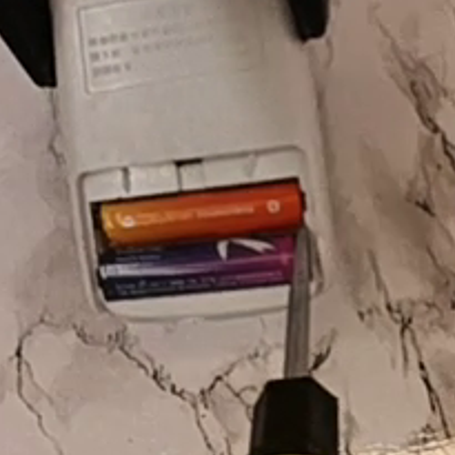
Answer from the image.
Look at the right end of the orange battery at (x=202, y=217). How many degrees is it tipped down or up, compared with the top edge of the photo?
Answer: up by 7 degrees
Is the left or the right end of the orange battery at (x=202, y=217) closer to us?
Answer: right
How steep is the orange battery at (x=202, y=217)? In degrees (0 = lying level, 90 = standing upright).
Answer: 13 degrees
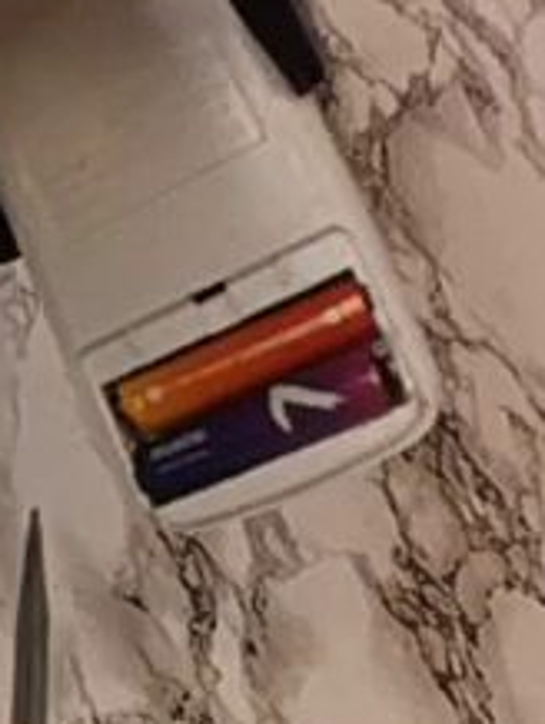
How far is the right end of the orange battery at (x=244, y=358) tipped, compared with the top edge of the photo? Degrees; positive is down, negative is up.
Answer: -24
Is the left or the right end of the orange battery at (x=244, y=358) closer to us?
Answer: right
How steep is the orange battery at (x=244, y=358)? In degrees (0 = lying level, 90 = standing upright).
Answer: 37 degrees
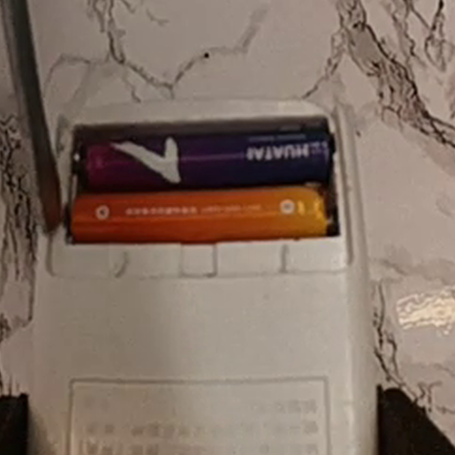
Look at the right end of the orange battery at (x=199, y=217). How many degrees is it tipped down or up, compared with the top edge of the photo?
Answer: up by 2 degrees
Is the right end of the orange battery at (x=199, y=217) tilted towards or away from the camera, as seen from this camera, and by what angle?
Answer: towards by 5 degrees
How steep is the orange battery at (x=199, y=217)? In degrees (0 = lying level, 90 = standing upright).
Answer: 14 degrees
